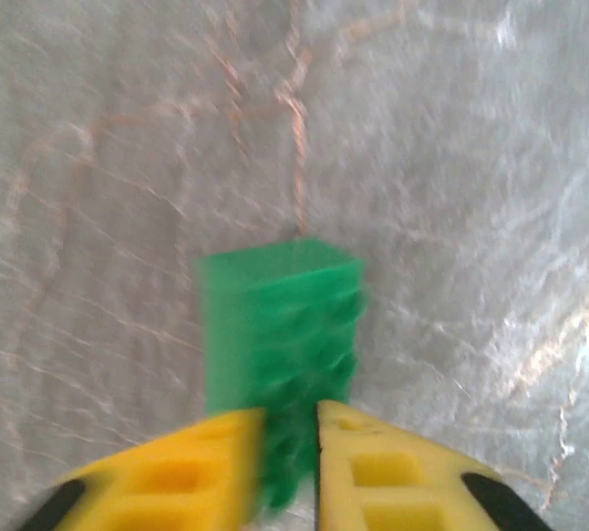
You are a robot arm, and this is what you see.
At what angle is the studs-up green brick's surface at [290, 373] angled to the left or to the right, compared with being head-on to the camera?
Right by 42°.

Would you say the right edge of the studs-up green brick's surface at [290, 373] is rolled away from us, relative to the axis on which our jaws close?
Yes.

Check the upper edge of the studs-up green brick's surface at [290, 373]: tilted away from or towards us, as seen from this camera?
Towards.

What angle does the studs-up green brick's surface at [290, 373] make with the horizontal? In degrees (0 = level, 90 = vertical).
55°.

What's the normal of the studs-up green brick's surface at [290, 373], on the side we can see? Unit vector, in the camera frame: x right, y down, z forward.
[0.65, 0.10, -0.75]

